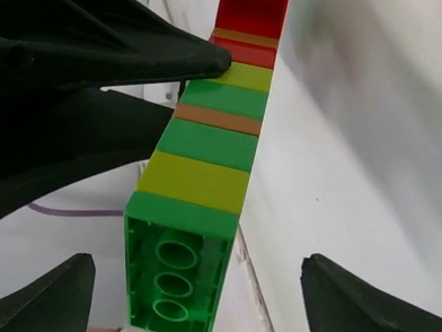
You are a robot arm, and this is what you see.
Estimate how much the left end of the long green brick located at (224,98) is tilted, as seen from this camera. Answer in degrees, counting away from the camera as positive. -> 10
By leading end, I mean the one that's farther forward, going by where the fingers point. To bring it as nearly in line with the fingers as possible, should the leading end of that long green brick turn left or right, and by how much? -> Turn it 73° right.
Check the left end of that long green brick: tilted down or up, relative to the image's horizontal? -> Up.
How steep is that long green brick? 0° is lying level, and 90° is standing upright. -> 58°.
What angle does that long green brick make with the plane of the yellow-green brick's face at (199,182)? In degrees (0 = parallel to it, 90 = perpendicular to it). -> 1°.
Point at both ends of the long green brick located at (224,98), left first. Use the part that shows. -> (182,89) and (266,107)
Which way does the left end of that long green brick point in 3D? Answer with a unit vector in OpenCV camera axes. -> [-0.96, -0.23, 0.14]
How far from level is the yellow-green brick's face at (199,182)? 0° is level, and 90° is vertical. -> 87°.
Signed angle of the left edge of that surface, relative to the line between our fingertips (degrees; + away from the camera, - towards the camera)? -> -4
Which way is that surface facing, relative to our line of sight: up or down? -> Up.
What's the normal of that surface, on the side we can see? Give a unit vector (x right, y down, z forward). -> [0.09, -0.74, -0.67]
